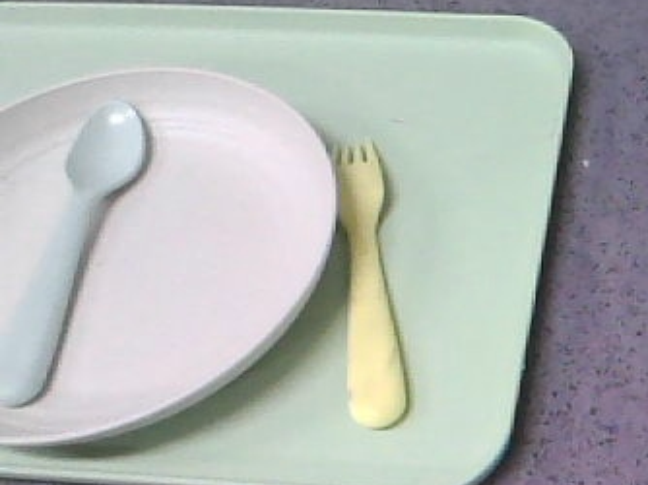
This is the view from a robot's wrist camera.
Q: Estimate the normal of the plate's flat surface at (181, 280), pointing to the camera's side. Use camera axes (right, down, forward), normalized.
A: (-0.28, -0.64, -0.71)
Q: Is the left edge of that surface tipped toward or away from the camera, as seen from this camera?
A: Away
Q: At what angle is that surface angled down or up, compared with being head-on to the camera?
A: Up by 41°
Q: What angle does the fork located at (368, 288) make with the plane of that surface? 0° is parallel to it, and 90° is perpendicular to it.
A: 1°
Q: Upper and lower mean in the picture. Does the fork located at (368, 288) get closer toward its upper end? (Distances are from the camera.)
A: No
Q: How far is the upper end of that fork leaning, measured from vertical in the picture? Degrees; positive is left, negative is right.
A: 5
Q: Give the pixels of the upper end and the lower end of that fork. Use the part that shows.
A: (354, 142) and (380, 428)
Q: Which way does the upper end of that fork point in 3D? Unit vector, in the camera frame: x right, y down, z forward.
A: (-0.03, -0.75, 0.66)
